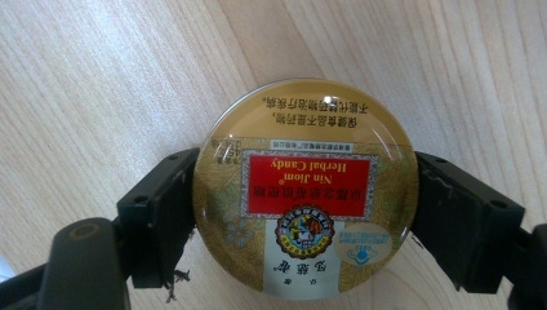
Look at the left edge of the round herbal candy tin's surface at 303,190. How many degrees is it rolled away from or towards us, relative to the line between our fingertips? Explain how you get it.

Normal (right, down, forward): x=0.02, y=0.17, z=-0.99
Line between the fingertips: x=1.00, y=0.01, z=0.01
Result: 1 degree towards

